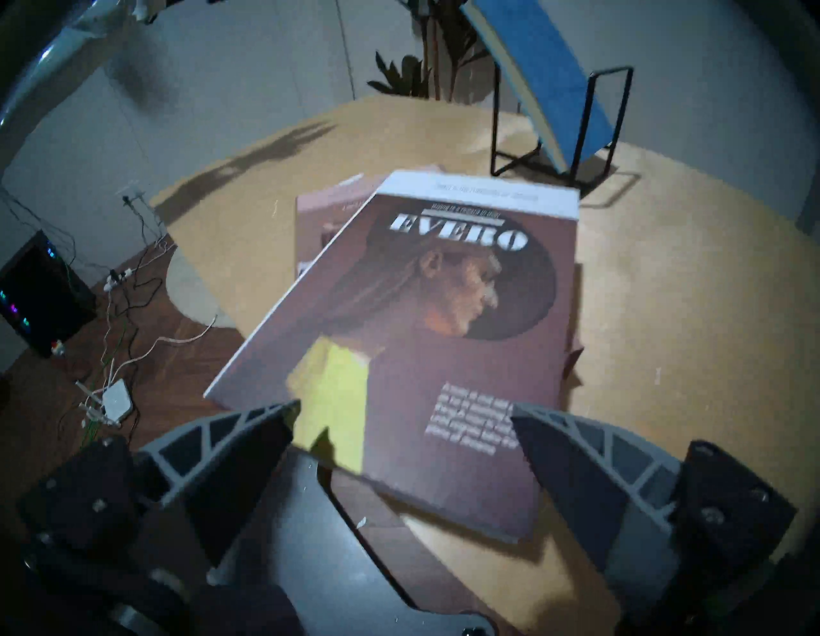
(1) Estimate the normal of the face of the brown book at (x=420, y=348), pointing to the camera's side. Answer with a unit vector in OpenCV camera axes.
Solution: (-0.11, -0.61, -0.78)
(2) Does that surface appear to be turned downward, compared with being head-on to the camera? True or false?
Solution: false
